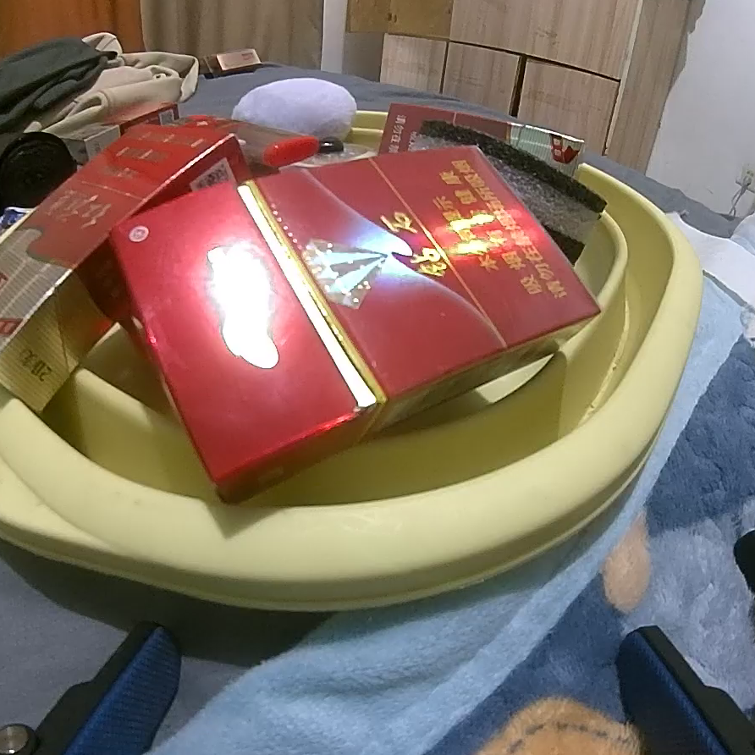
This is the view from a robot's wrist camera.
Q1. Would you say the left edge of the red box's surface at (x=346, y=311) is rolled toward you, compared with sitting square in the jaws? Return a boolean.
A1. True

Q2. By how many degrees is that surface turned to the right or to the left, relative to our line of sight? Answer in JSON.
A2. {"direction": "right", "degrees": 12}

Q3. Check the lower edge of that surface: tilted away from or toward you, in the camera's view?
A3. Toward

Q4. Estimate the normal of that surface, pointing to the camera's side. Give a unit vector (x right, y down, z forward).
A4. [0.22, -0.47, -0.86]

